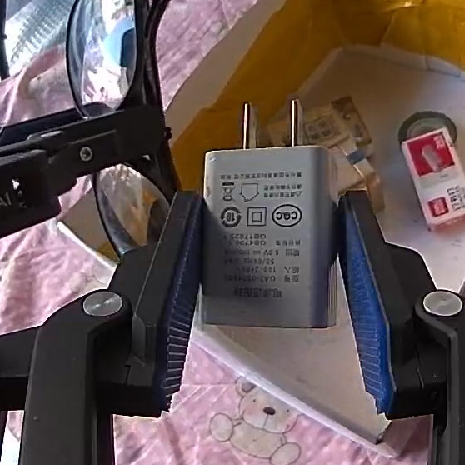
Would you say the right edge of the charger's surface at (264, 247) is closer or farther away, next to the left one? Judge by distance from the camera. Closer
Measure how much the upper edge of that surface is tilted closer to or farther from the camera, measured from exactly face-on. 4 degrees farther
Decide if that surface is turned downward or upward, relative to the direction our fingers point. Up
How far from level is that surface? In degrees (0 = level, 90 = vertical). 23 degrees
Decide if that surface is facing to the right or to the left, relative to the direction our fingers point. Left
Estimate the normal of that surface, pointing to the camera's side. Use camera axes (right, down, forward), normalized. x=-0.32, y=-0.10, z=-0.94
